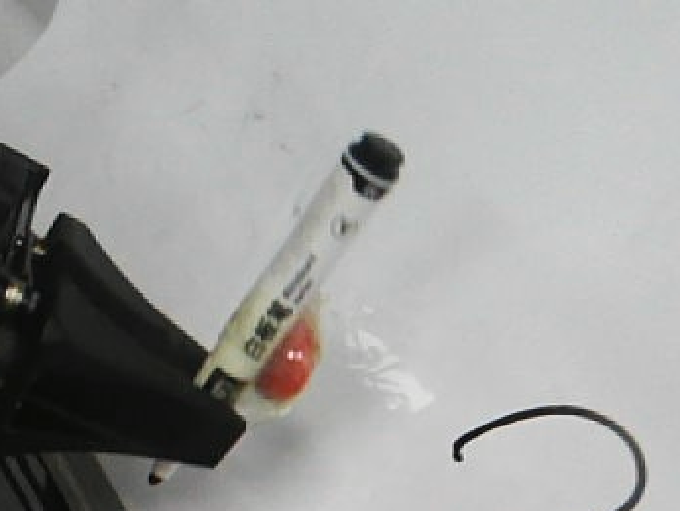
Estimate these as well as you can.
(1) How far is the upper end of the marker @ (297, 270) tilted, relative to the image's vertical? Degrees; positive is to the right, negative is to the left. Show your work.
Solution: Ends: upper (387, 138); lower (211, 395)
Result: 34
